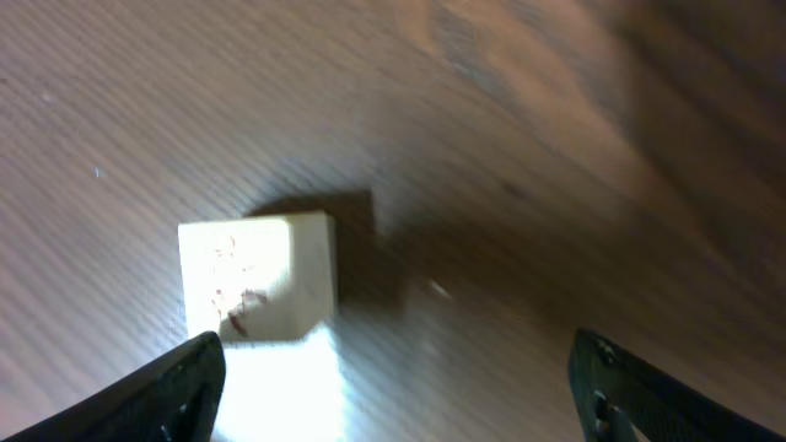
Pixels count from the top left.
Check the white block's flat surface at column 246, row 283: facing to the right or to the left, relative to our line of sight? To the left
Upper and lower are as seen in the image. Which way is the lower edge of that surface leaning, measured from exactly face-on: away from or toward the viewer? Away from the viewer
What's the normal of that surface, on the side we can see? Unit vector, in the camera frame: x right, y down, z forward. [-0.13, 0.09, -0.99]
